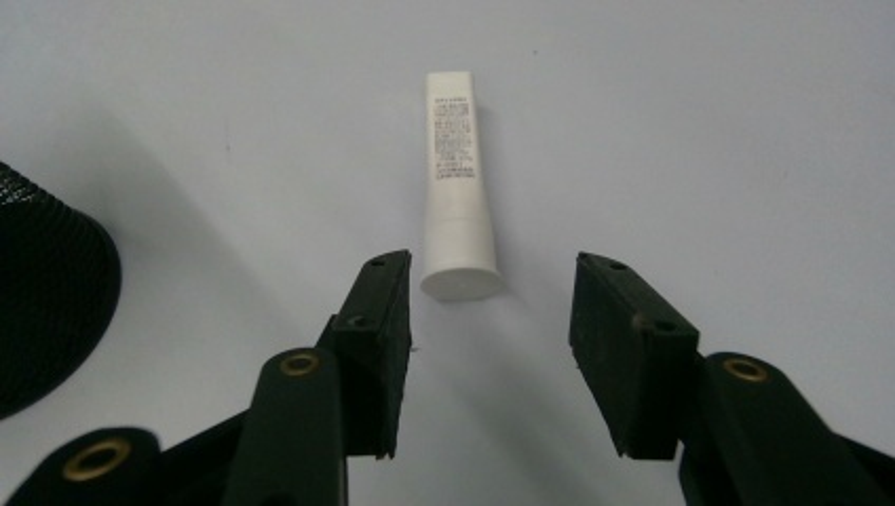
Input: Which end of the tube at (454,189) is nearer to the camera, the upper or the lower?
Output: Lower
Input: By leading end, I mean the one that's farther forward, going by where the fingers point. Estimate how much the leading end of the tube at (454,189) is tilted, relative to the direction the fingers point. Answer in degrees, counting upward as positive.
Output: 45
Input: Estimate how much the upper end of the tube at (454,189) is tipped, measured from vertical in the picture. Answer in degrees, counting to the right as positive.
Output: -4
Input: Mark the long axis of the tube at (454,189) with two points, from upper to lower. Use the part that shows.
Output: (445,71) and (463,301)
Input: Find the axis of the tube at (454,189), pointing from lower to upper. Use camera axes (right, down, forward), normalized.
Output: x=-0.06, y=-0.89, z=0.46
